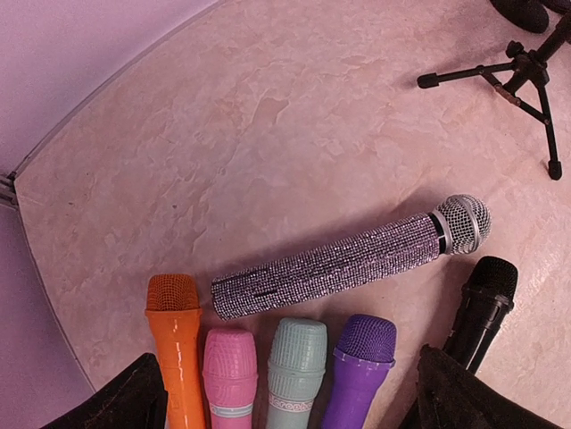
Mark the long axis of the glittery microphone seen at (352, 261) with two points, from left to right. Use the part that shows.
(212, 301) and (489, 214)
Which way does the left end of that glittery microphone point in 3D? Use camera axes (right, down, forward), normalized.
(-0.95, 0.29, 0.07)
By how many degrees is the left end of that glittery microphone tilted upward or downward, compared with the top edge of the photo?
Down by 17 degrees.
